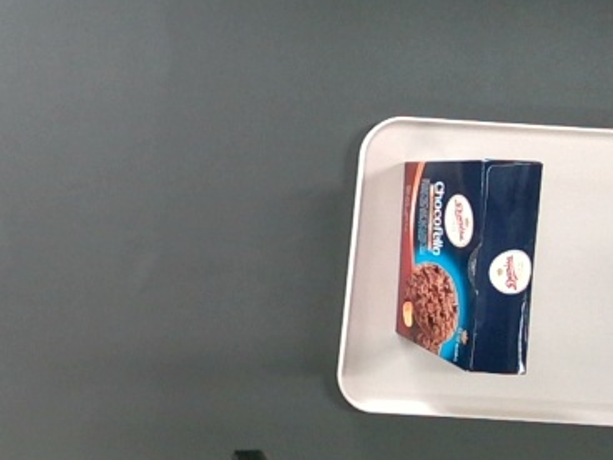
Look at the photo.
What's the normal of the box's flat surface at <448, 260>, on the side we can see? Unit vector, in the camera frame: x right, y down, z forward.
x=-0.95, y=-0.01, z=-0.32
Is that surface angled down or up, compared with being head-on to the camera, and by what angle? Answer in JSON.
{"direction": "none", "degrees": 0}
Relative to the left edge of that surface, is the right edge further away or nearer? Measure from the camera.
nearer
